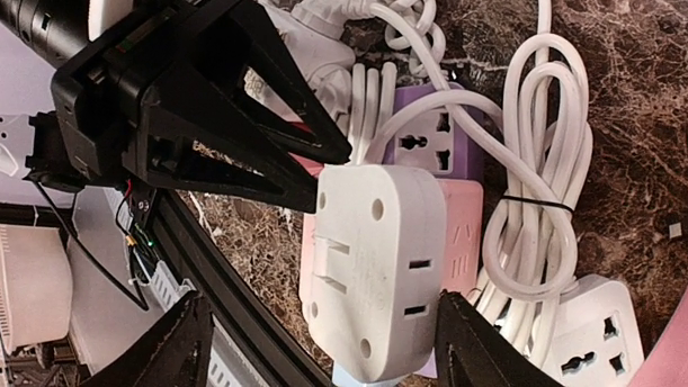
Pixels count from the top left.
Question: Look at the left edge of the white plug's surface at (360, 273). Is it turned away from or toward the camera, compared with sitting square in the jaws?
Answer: away from the camera

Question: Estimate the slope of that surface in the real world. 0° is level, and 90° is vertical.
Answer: 24 degrees

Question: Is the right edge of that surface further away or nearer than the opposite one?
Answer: nearer

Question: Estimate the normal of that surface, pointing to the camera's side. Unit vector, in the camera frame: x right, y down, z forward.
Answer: (-0.85, -0.05, -0.52)

